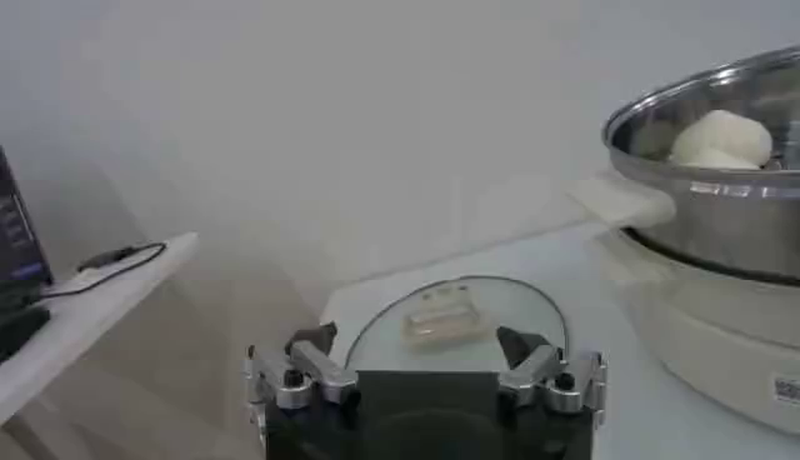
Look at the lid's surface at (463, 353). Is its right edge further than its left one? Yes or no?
No
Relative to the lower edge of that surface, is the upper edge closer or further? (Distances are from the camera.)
Further
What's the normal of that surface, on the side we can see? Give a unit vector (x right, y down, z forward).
x=-0.33, y=-0.86, z=-0.39
